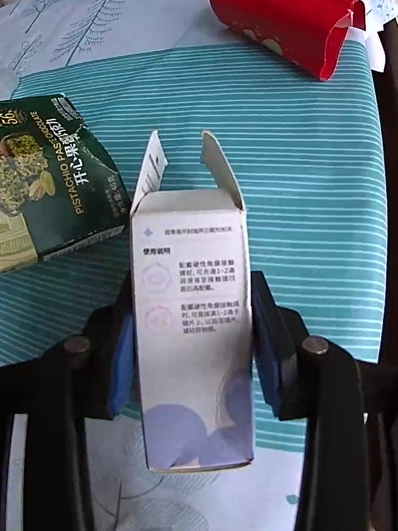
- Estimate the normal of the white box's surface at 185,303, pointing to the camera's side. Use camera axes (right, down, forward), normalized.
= x=0.03, y=-0.05, z=-1.00
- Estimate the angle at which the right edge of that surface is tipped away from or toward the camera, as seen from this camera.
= 0 deg
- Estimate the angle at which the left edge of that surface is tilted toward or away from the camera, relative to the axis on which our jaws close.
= 1 deg toward
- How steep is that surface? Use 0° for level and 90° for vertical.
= 21 deg
